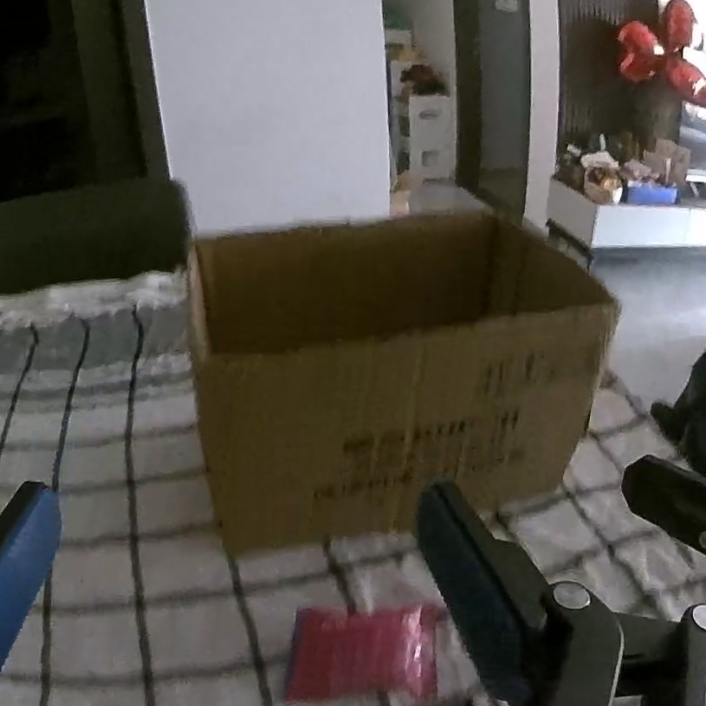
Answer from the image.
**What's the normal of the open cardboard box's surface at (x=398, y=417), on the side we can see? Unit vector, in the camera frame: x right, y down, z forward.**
[0.25, 0.57, -0.78]

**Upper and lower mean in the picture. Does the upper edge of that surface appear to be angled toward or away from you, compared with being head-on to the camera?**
toward me

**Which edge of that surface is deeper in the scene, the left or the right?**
the right edge

